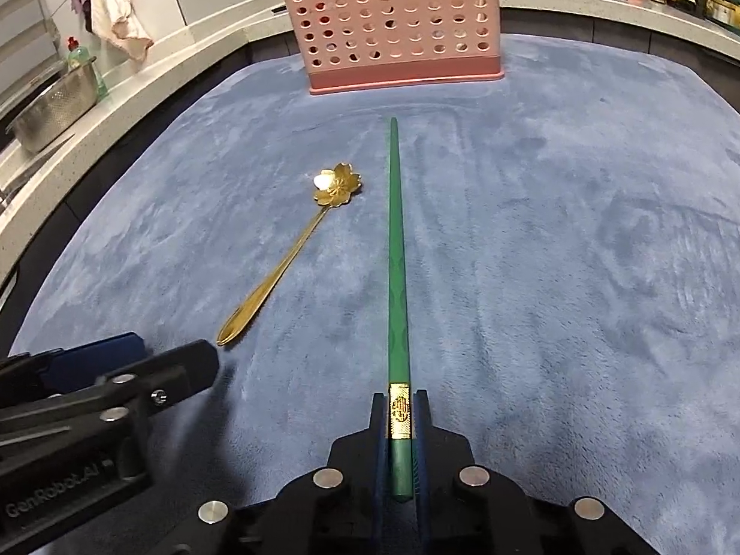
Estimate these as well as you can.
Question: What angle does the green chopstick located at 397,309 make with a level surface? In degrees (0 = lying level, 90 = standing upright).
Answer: 2 degrees.

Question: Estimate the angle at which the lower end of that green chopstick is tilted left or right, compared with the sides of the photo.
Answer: Right by 1 degree.

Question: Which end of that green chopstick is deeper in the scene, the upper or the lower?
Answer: The upper end.

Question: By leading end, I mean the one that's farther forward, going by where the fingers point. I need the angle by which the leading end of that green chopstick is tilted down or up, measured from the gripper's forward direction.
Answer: Up by 40 degrees.

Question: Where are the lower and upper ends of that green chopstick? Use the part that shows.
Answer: 402,501 and 393,117

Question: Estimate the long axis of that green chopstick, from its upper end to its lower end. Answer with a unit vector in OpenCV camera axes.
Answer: x=-0.03, y=0.75, z=-0.66

